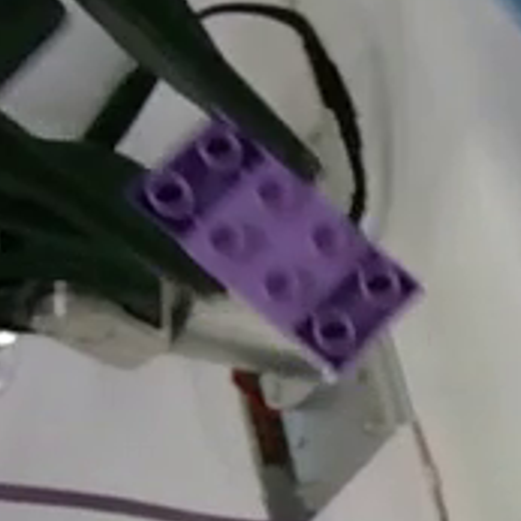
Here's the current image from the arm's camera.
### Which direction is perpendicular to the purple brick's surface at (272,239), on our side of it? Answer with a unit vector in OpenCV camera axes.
(-0.10, -0.24, -0.97)

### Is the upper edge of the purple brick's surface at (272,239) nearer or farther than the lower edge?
farther

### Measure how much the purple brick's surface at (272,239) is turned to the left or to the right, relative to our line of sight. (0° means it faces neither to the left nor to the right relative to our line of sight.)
5° left

